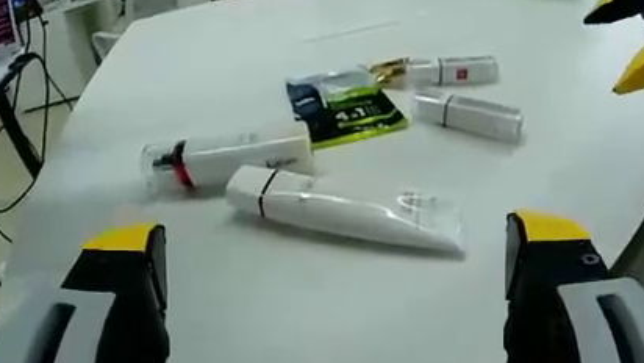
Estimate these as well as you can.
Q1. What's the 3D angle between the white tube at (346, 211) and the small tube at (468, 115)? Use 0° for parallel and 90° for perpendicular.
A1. 21°

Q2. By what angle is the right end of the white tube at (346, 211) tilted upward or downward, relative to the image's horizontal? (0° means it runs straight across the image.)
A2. downward by 12°

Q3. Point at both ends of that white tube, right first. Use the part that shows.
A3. (467, 229) and (228, 180)

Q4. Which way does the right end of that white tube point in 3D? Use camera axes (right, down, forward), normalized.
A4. [0.95, 0.21, -0.21]

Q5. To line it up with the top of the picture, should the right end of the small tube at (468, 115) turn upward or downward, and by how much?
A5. turn it upward by 13°

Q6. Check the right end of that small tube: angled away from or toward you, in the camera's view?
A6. toward me

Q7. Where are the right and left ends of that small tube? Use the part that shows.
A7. (523, 128) and (413, 102)

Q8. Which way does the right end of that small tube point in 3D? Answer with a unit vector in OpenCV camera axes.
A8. [0.79, 0.36, -0.50]

